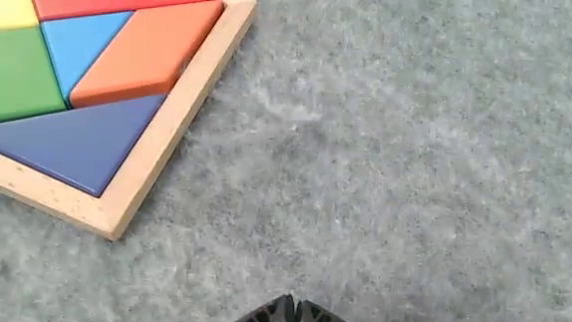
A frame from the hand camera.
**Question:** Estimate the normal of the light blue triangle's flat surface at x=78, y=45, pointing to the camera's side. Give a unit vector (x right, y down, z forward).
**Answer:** x=0.18, y=-0.49, z=-0.85

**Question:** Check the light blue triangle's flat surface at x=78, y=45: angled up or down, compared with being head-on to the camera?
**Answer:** up

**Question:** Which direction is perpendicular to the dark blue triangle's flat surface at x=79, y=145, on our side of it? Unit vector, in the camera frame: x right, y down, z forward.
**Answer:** x=0.17, y=-0.49, z=-0.85

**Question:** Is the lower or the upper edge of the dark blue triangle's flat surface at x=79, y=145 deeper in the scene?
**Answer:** upper

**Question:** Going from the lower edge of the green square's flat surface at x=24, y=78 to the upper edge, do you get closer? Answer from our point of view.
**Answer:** no

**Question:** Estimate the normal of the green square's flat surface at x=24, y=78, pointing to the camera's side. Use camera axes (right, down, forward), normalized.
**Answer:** x=0.17, y=-0.48, z=-0.86

